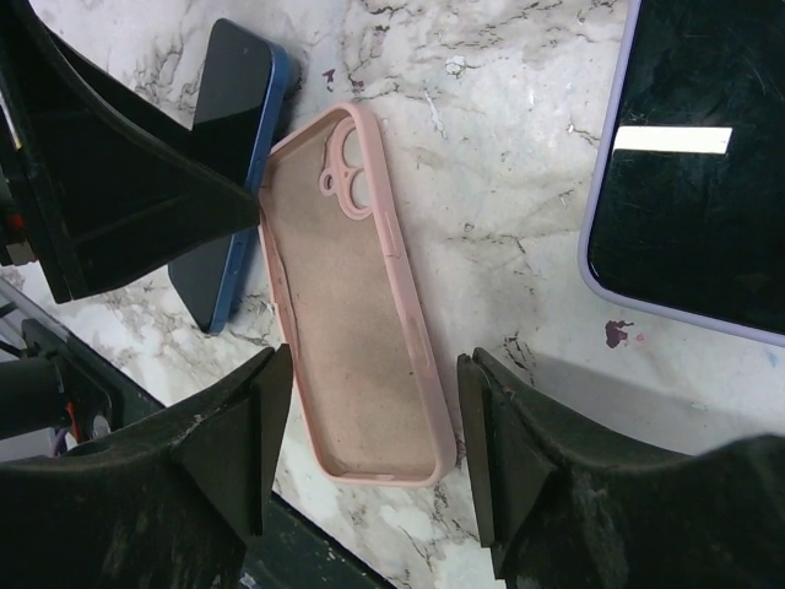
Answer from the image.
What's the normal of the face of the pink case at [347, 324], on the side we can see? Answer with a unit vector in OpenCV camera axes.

x=-0.61, y=0.13, z=-0.78

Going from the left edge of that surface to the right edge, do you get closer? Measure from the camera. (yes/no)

yes

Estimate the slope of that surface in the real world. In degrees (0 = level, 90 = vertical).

2 degrees

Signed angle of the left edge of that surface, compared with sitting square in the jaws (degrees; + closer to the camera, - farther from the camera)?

-37

